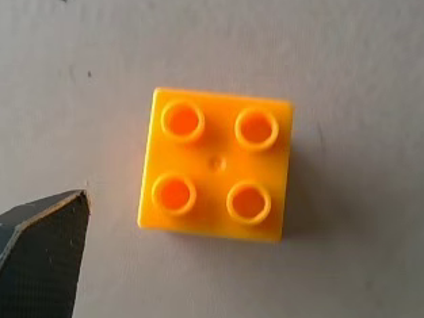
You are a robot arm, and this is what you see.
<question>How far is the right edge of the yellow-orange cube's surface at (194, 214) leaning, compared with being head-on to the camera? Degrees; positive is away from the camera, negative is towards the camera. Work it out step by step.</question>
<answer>Normal (right, down, forward): x=0.05, y=-0.16, z=-0.99
Result: 1</answer>
